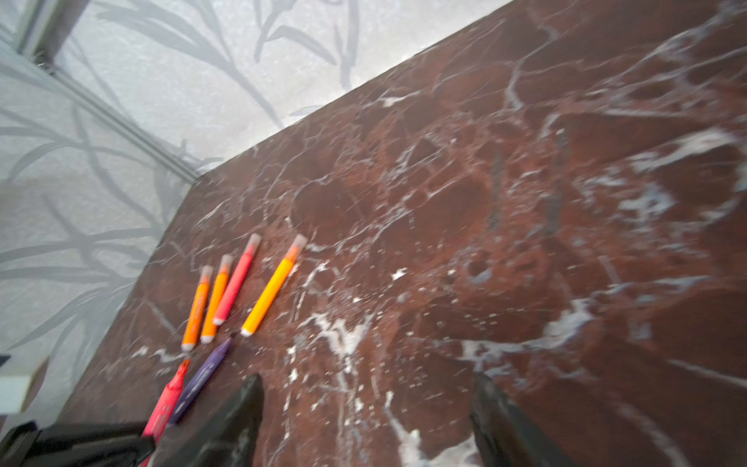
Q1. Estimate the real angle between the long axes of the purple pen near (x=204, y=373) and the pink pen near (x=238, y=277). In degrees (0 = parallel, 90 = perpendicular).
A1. 27 deg

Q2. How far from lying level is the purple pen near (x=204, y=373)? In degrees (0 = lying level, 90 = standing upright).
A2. 1 deg

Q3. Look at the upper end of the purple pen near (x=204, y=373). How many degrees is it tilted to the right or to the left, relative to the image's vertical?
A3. 36 deg to the right

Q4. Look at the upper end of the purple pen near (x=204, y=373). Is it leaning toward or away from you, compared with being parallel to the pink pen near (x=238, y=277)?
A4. toward me

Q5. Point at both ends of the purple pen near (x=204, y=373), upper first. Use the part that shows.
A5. (x=234, y=332) and (x=169, y=422)

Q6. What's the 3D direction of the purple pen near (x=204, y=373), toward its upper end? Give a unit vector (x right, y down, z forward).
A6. (0.58, -0.79, 0.19)

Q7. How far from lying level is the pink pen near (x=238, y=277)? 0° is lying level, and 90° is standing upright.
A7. 0 deg

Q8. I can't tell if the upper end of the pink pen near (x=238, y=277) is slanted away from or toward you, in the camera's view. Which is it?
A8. away from me

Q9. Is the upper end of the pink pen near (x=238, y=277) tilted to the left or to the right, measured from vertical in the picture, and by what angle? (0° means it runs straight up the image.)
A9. 24 deg to the right

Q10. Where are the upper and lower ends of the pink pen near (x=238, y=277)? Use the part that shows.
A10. (x=257, y=234) and (x=216, y=325)

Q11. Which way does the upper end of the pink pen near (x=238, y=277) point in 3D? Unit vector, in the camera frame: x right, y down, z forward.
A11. (0.20, -0.85, 0.48)

